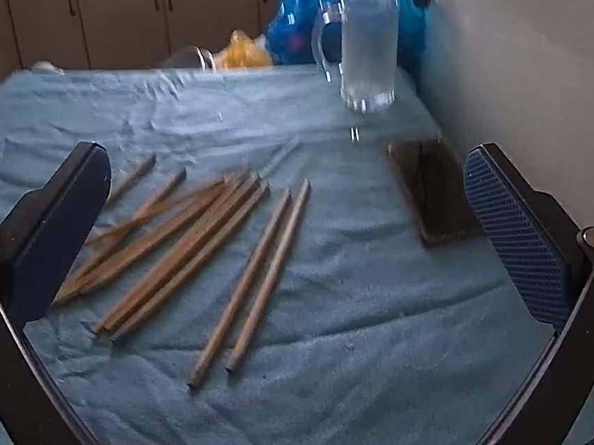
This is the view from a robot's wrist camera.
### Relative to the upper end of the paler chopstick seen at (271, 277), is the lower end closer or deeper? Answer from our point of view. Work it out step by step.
Ends: lower (229, 372); upper (309, 180)
Axis, upper to lower (right, down, forward): (-0.25, 0.69, -0.68)
Result: Closer.

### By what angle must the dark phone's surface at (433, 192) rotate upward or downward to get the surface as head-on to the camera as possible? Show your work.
Normal (right, down, forward): (-0.08, -0.69, -0.72)
Result: Turn it down by 48°.

